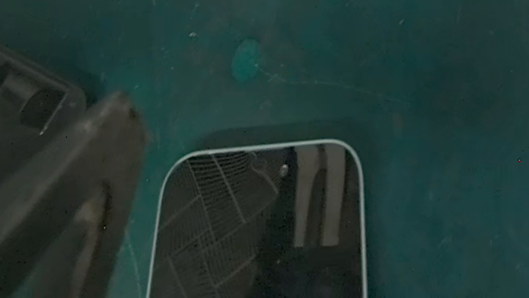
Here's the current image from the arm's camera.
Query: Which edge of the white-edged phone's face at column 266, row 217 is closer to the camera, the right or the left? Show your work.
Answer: Normal (right, down, forward): [-0.17, -0.07, -0.98]
Result: The right edge.
